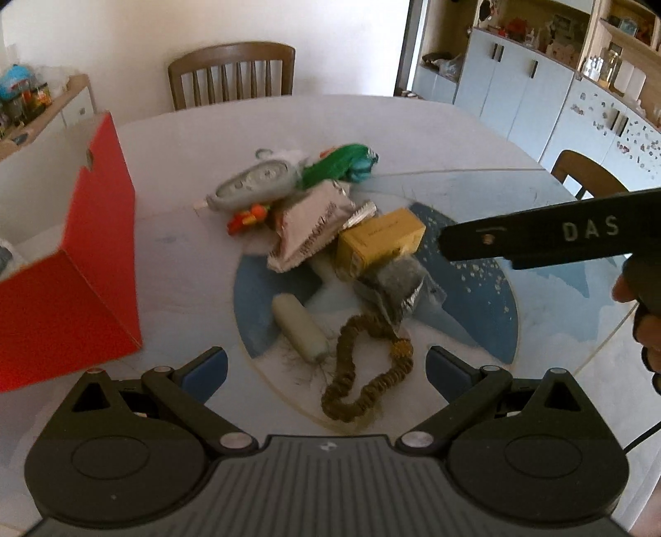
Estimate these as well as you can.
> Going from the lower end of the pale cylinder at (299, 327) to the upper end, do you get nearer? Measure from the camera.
No
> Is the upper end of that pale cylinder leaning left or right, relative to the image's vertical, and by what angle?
33 degrees left
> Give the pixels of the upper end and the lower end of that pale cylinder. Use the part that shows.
(277, 294) and (321, 360)
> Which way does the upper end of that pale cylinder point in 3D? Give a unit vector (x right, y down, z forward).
x=-0.55, y=-0.69, z=0.46
